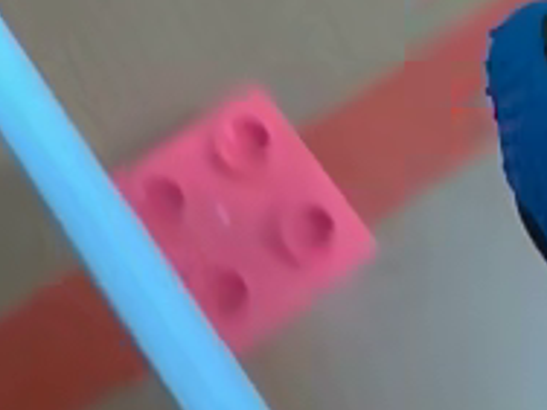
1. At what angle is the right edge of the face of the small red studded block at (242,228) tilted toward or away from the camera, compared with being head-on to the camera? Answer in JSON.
{"direction": "none", "degrees": 0}
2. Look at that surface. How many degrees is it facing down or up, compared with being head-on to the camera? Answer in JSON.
{"direction": "up", "degrees": 6}
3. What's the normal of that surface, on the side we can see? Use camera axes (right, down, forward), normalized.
(0.03, -0.12, -0.99)
